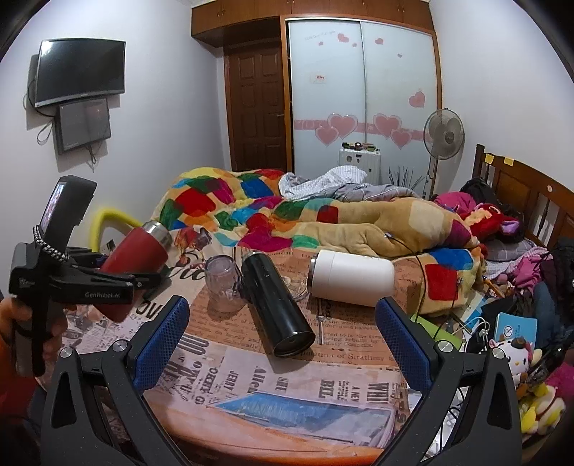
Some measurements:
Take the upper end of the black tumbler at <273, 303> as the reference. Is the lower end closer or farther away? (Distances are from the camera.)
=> Closer.
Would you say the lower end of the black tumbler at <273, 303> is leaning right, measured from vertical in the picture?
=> Yes.
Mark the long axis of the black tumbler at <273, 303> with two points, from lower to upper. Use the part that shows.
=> <300, 352> and <248, 252>
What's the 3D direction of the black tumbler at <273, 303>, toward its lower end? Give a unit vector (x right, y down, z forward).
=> (0.40, 0.47, -0.79)
